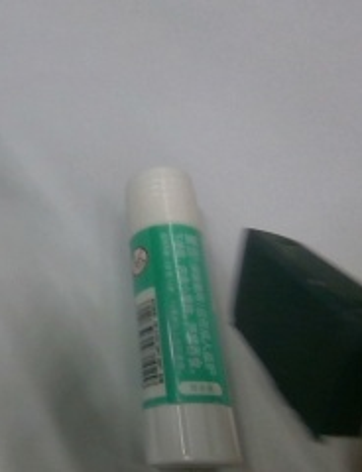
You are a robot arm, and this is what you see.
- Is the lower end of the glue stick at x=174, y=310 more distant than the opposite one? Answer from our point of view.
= no
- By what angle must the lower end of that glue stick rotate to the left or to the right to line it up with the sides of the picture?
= turn it 6° to the left
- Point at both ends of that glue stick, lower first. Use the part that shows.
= x=192, y=469 and x=159, y=168
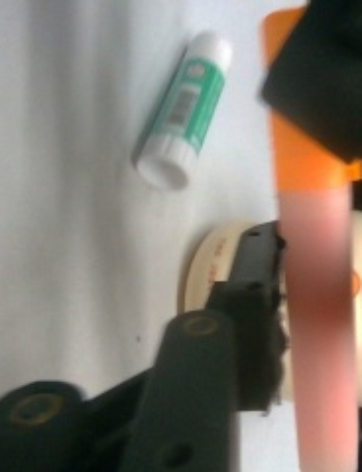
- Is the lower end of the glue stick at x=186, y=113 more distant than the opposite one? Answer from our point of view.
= no
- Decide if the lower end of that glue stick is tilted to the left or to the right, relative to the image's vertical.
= to the left
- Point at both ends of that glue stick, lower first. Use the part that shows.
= x=158, y=187 and x=216, y=34
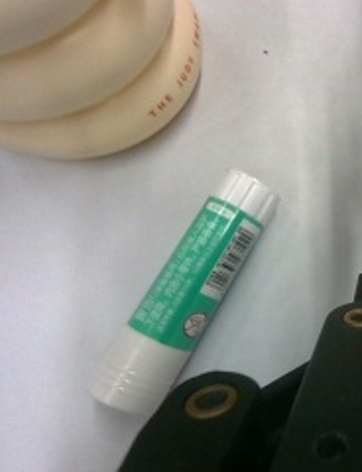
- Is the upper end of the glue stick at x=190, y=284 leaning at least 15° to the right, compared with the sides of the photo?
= yes
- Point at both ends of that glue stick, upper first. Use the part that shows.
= x=253, y=179 and x=116, y=408
